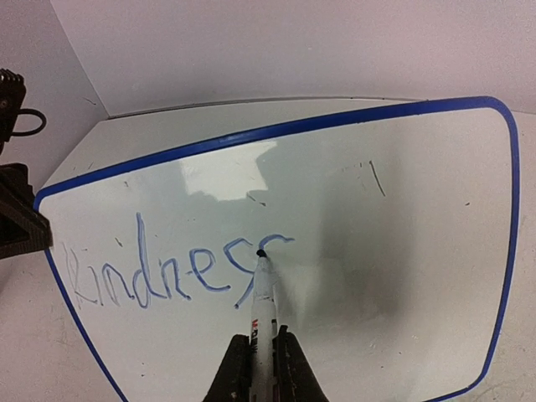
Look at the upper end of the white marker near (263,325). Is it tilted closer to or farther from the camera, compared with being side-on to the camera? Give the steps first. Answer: Ends: upper (263,249); lower (262,401)
Axis, lower to upper (right, down, forward): [-0.01, -0.22, 0.98]
Result: Farther.
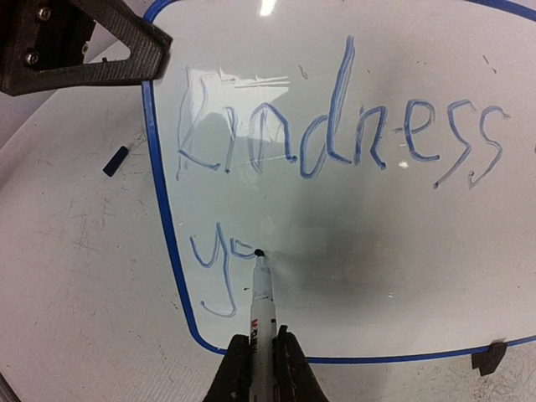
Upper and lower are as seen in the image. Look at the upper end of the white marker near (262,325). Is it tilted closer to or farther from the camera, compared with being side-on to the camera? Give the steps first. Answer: Ends: upper (261,249); lower (263,401)
Axis, lower to upper (right, down, forward): [-0.02, -0.36, 0.93]
Result: Farther.
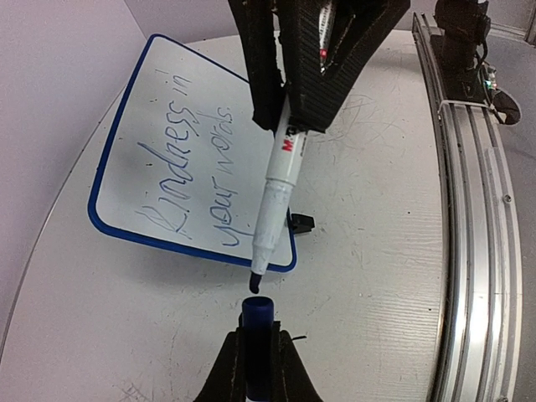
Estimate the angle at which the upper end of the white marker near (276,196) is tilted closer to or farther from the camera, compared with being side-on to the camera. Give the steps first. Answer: Ends: upper (299,100); lower (253,292)
Axis, lower to upper (right, down, forward): [0.23, -0.97, -0.03]
Result: 1 degree closer.
